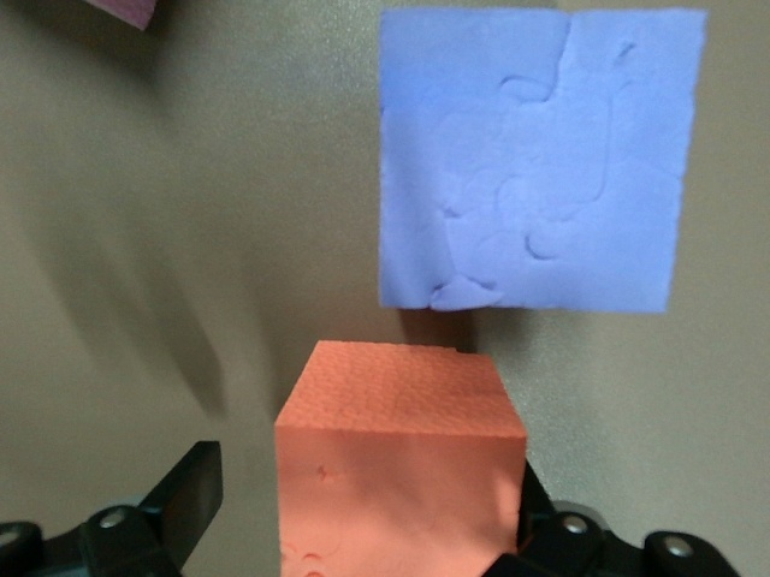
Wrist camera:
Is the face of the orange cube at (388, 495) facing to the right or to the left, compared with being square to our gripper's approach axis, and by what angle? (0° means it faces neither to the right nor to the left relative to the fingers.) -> left by 1°
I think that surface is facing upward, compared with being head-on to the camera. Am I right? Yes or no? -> no
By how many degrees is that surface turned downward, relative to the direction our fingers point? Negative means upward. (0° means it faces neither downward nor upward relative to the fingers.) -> 7
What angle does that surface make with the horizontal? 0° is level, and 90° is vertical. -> 1°
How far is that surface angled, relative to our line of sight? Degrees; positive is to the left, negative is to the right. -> 1
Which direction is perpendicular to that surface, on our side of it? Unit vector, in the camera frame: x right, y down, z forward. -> [-0.03, 0.20, -0.98]
